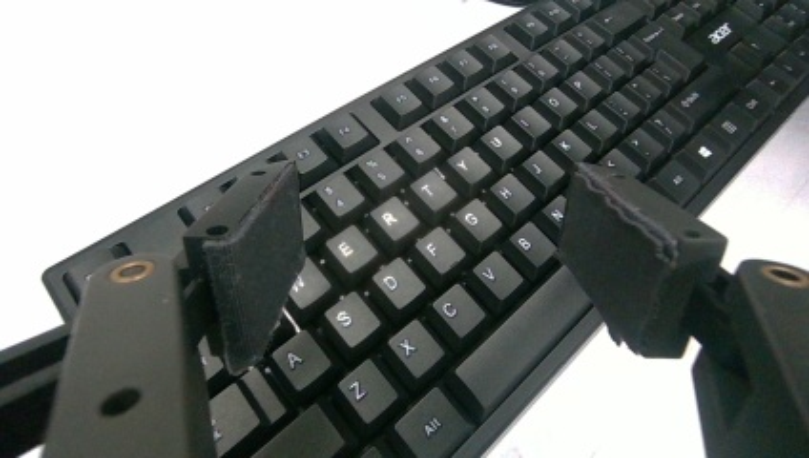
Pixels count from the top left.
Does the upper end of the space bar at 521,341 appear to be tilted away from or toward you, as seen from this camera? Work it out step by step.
Ends: upper 581,281; lower 461,402
Axis, lower to upper (right, down, forward): x=0.75, y=-0.54, z=0.38
Result: Away.
